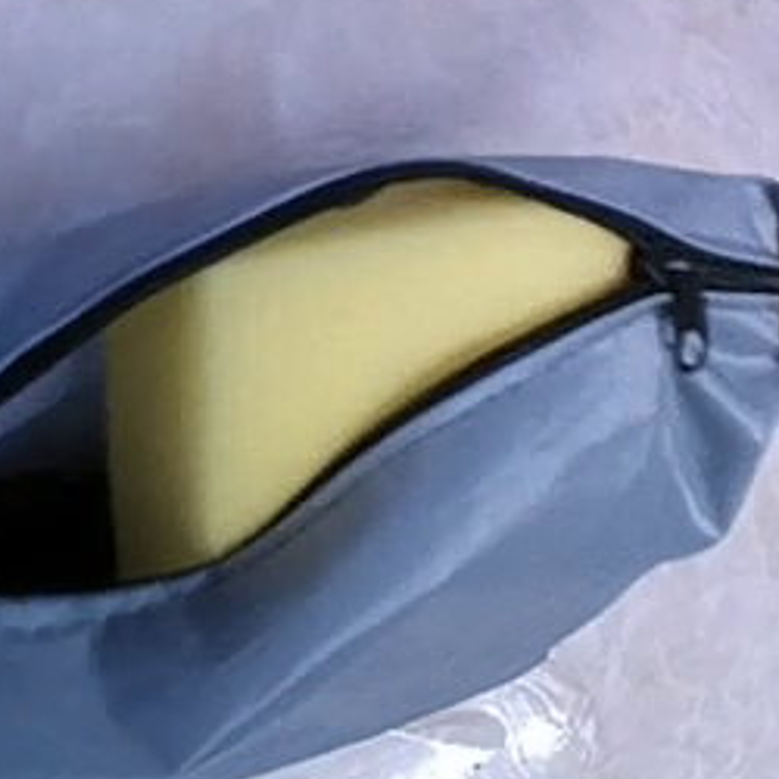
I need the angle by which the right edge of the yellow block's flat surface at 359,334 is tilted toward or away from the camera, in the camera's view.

away by 32°

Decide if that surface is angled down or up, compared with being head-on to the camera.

down

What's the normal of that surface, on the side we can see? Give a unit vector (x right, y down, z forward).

[0.54, 0.21, -0.82]

